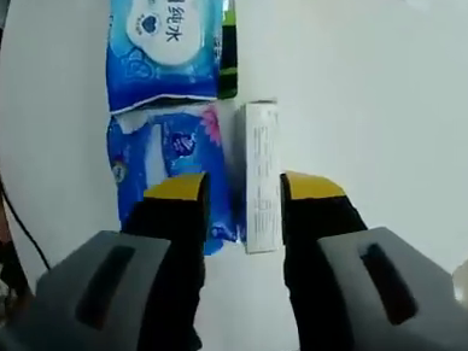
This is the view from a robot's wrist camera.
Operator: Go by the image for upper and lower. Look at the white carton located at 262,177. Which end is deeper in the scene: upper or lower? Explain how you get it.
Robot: Ends: upper 260,102; lower 263,252
Axis, lower to upper (right, down, forward): [-0.02, -0.98, -0.18]
Result: lower
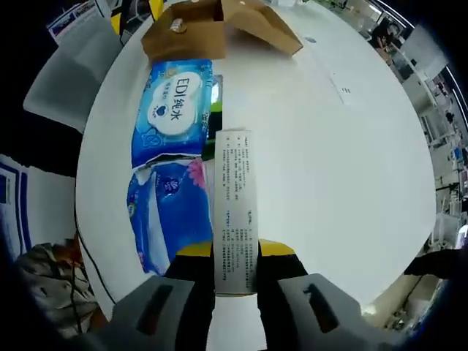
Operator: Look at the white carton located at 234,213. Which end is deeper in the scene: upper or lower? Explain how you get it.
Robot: Ends: upper 234,129; lower 234,296
Axis, lower to upper (right, down, forward): [0.00, -0.92, 0.39]
Result: upper
